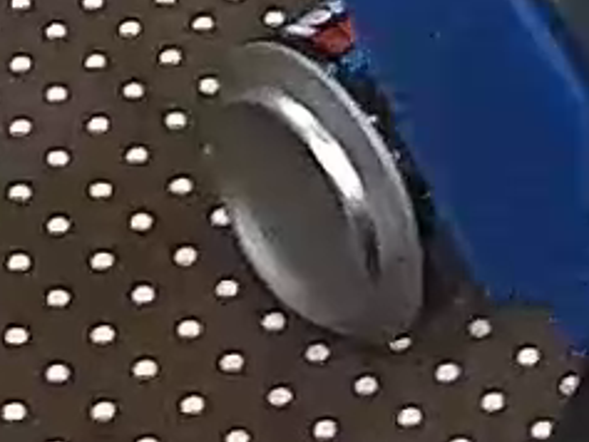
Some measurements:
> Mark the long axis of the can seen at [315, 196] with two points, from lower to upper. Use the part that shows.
[385, 347] and [242, 44]
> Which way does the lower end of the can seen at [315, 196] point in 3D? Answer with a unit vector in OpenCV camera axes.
(0.43, 0.87, 0.23)
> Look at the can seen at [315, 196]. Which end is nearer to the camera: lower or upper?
The upper end
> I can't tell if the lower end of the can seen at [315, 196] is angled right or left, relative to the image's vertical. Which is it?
Right
